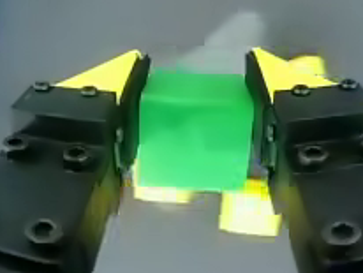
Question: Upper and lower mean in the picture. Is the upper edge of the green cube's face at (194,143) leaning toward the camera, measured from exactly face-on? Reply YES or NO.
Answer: YES

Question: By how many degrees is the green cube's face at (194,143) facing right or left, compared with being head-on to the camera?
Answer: Left by 5 deg

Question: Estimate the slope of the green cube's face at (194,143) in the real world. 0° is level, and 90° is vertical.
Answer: 23 deg

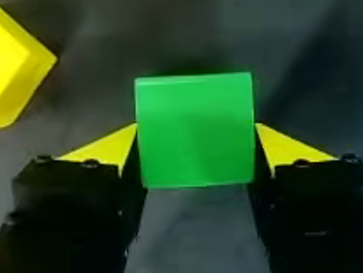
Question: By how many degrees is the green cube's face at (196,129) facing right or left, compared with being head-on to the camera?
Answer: Right by 2 deg

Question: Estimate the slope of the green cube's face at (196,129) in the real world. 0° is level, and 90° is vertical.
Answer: 4 deg

